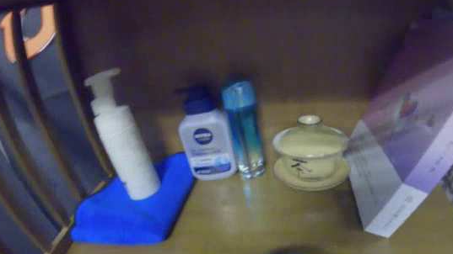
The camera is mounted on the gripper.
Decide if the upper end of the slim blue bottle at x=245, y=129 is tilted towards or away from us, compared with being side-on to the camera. Towards.
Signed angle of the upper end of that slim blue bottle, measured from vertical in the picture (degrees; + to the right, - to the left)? -12
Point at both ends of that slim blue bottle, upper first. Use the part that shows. x=235, y=81 and x=255, y=178
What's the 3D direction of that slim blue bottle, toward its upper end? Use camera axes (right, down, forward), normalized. x=-0.20, y=-0.91, z=-0.35
